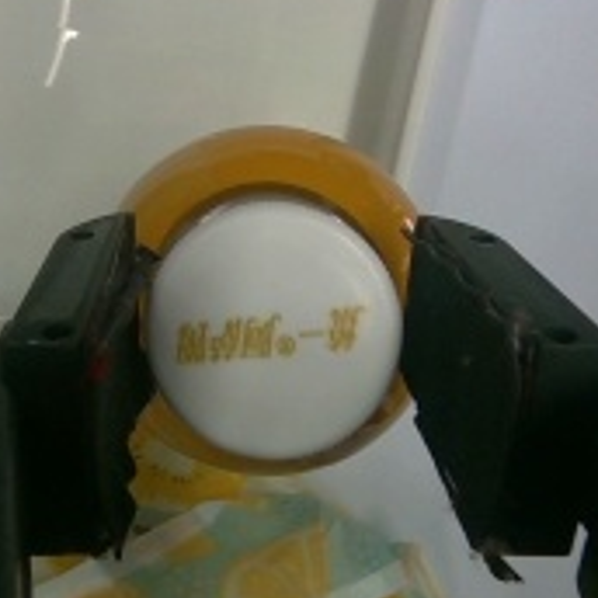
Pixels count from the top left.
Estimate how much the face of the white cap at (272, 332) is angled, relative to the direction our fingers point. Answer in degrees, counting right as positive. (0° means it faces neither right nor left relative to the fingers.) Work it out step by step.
Normal (right, down, forward): x=0.07, y=0.12, z=-0.99
Fingers: x=-0.12, y=-0.36, z=0.93
Result: -3

